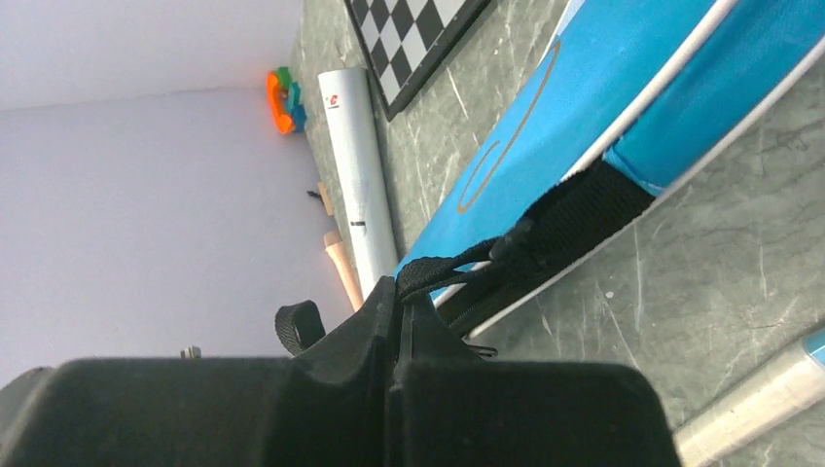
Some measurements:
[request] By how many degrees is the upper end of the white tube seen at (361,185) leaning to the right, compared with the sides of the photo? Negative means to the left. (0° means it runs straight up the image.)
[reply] -10
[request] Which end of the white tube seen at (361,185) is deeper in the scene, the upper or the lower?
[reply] lower
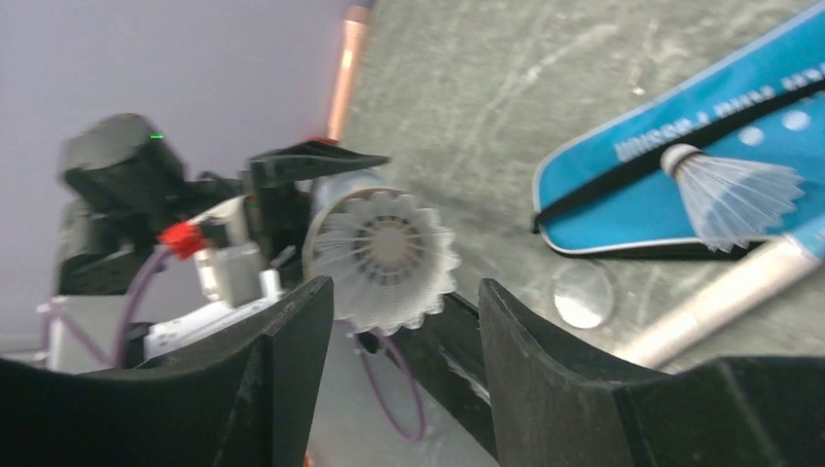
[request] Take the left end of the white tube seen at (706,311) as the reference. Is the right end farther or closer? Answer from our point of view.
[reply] closer
